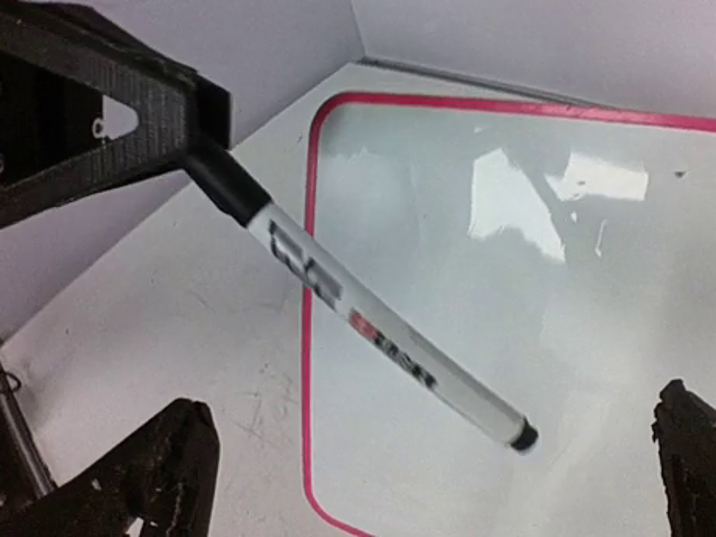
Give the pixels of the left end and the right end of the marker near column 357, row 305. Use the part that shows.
column 194, row 151 and column 532, row 446
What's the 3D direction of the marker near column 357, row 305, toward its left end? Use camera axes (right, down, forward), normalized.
[-0.74, -0.66, -0.10]
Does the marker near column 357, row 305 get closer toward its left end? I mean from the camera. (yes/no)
Yes.
